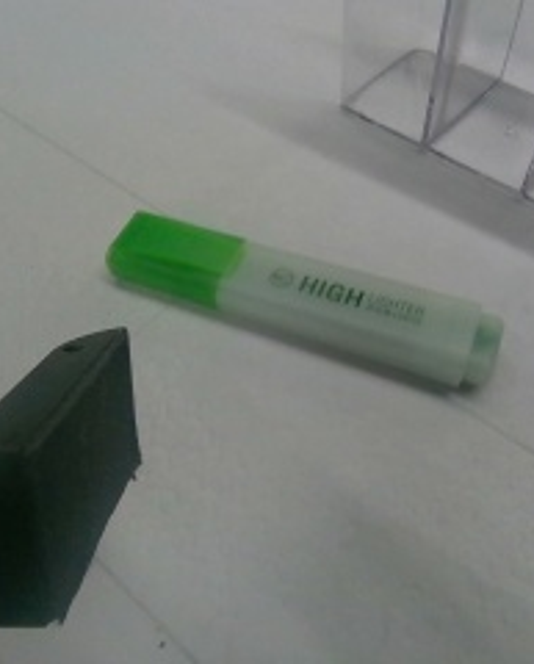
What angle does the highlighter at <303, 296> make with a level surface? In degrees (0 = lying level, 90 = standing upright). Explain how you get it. Ends: right <495, 356>; left <112, 237>
Axis, left to right (right, down, forward): (0.91, 0.30, -0.29)
Up: (-0.07, -0.56, -0.83)
Result: 0°.
